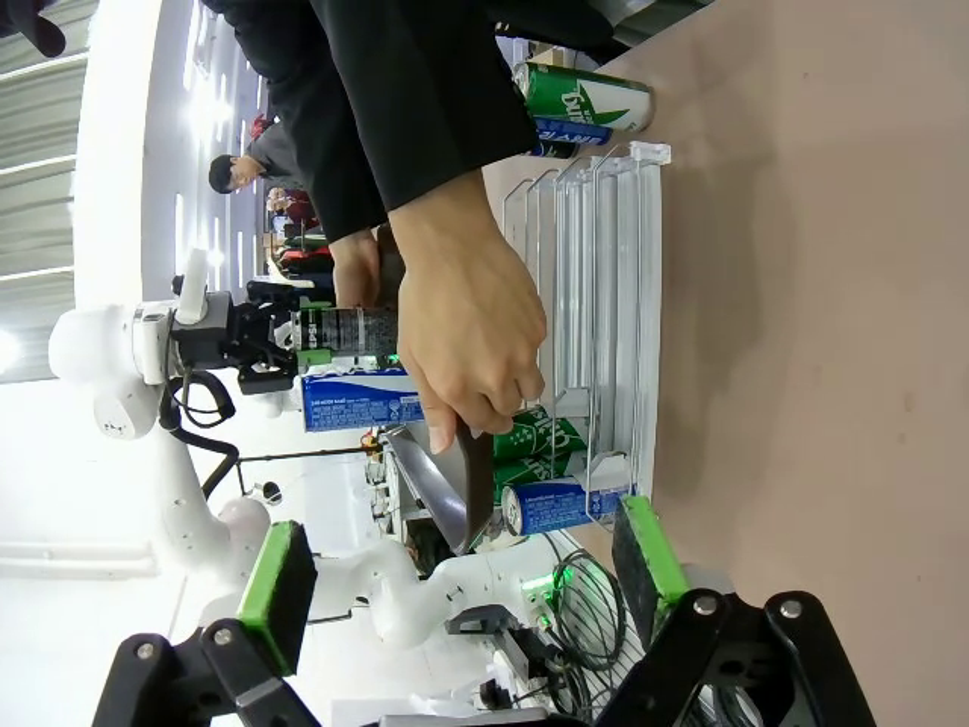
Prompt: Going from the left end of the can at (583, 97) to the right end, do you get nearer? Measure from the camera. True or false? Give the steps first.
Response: Ends: right (653, 111); left (512, 86)
Axis, left to right (right, down, forward): (0.96, -0.03, 0.28)
Result: false

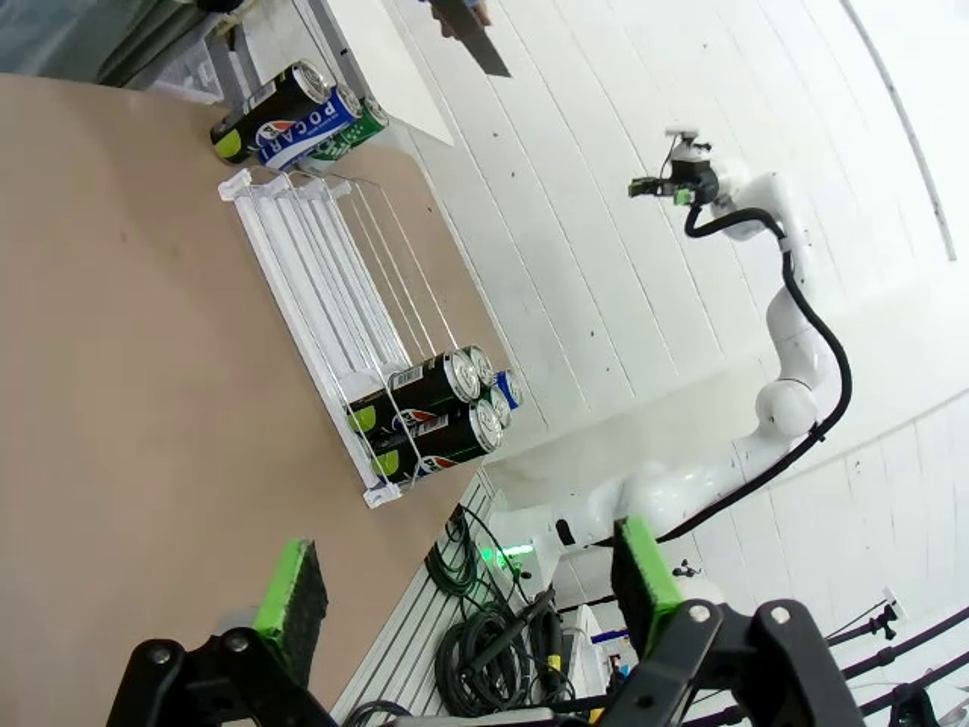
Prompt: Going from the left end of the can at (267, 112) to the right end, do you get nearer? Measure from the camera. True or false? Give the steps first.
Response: Ends: right (320, 74); left (217, 153)
Axis, left to right (right, down, forward): (0.87, -0.35, -0.34)
Result: true

